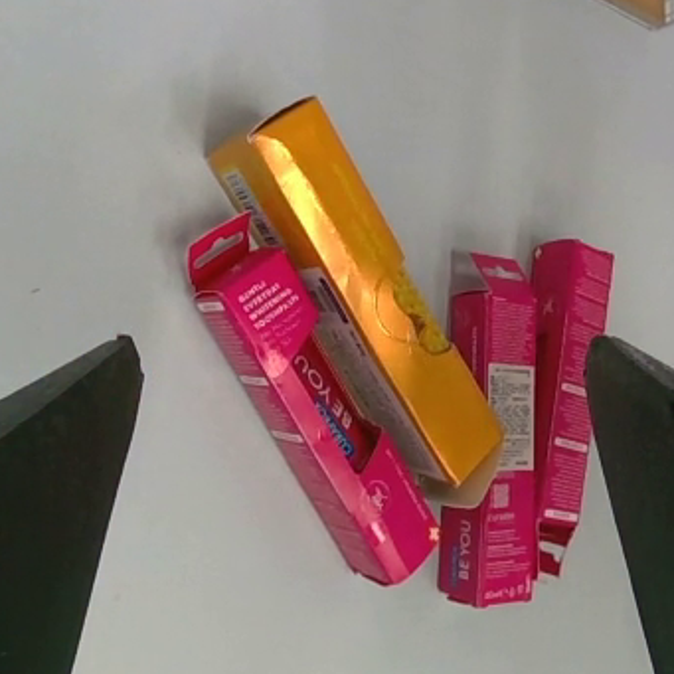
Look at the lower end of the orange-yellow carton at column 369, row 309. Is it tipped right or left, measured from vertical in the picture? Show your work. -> Ends: lower column 483, row 502; upper column 258, row 121
Result: right
